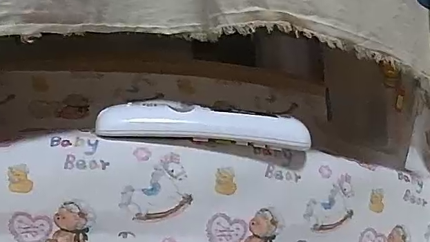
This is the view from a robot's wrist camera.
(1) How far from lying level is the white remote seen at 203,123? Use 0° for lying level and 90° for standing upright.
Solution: 1°
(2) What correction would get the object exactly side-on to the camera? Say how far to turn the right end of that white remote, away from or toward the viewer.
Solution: turn it 5° toward the viewer
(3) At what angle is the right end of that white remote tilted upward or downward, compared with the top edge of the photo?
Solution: 6° downward
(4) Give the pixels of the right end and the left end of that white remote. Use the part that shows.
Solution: 311,140 and 94,118
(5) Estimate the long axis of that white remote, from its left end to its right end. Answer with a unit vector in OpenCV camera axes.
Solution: x=0.99, y=0.06, z=0.11
